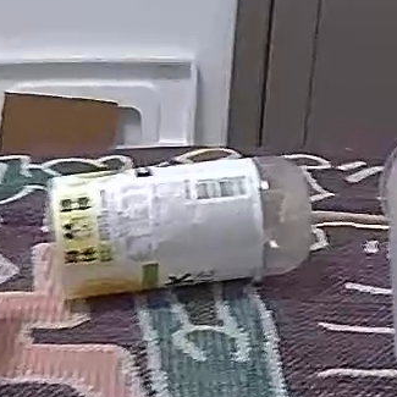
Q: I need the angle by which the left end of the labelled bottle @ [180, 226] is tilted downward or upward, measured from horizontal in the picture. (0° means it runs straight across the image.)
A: downward by 6°
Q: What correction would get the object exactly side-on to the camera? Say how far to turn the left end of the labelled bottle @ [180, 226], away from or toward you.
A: turn it away from me by 8°
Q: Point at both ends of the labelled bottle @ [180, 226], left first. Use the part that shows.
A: [48, 242] and [312, 212]
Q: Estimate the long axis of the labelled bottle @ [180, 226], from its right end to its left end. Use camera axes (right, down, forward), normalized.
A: (-0.98, 0.09, -0.16)
